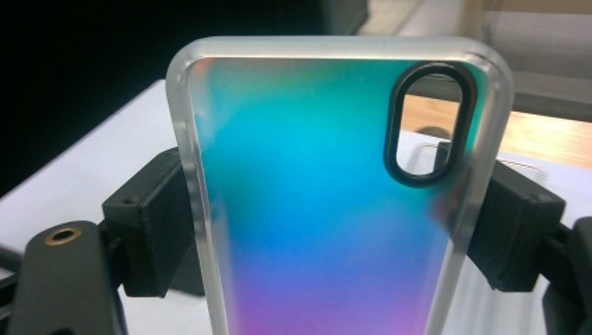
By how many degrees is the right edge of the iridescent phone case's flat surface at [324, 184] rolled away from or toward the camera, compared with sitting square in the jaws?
toward by 3°

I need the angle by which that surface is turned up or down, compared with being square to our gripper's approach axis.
down by 6°

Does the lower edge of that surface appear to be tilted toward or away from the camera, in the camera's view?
away

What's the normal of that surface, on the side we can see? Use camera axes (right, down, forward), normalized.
x=-0.05, y=0.40, z=-0.91

